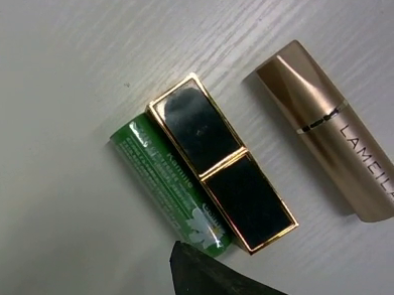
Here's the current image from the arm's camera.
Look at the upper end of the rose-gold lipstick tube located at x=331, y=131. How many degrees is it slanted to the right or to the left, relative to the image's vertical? 34 degrees to the left
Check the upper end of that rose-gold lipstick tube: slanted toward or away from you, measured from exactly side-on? Toward me
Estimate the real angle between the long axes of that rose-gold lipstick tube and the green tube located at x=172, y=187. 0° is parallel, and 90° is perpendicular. 1 degree
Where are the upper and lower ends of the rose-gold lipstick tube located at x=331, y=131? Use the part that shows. x=277, y=51 and x=389, y=217
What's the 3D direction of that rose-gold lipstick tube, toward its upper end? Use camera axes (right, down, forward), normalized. (-0.56, -0.83, -0.08)
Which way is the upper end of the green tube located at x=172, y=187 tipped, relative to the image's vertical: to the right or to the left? To the left
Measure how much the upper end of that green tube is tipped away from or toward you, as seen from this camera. 7 degrees toward me
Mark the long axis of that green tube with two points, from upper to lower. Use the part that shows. x=127, y=123 and x=219, y=254
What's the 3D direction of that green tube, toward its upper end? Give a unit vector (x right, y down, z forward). (-0.57, -0.82, -0.08)
